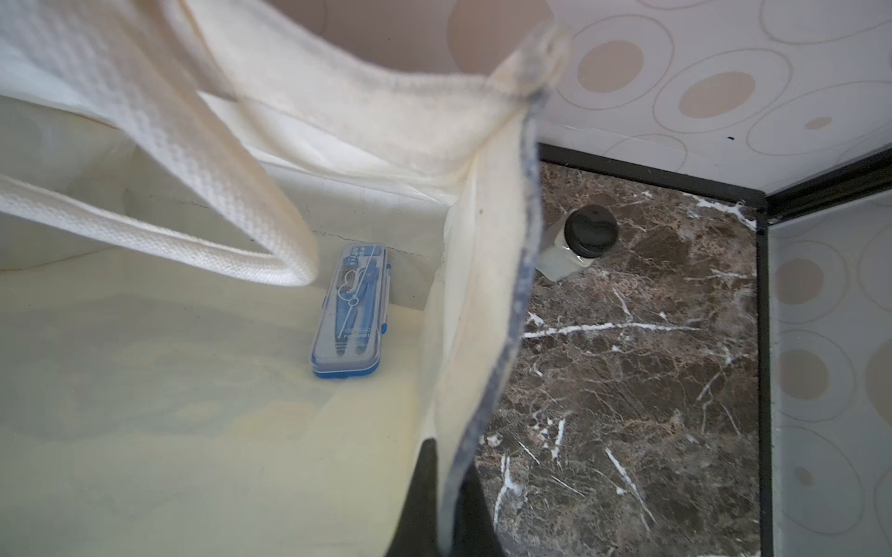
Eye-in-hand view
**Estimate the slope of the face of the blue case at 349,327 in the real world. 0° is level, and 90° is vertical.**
32°

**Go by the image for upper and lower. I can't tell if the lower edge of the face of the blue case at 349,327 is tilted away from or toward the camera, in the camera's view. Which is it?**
toward

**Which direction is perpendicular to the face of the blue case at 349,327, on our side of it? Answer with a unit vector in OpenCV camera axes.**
(0.05, -0.66, -0.75)

